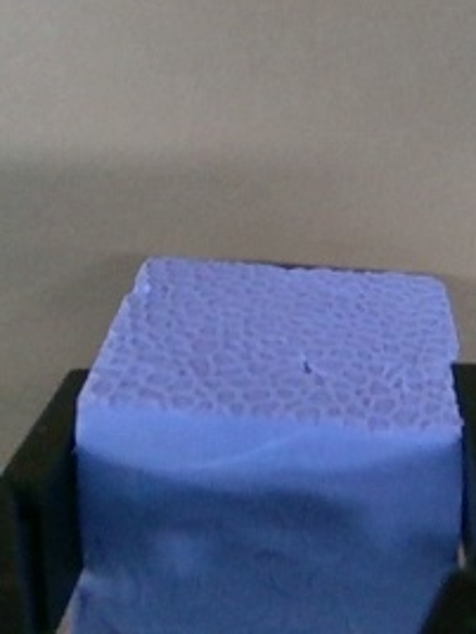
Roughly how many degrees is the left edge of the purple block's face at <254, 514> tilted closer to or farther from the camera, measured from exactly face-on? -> farther from the camera by 6 degrees
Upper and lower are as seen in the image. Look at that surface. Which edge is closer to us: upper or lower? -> the upper edge
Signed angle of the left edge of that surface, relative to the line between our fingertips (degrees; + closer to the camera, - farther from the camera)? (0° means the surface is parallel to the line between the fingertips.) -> -1
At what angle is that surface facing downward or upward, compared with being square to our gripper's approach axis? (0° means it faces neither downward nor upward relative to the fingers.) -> downward by 2 degrees
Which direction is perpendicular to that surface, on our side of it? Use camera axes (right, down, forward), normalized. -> x=-0.11, y=0.40, z=-0.91
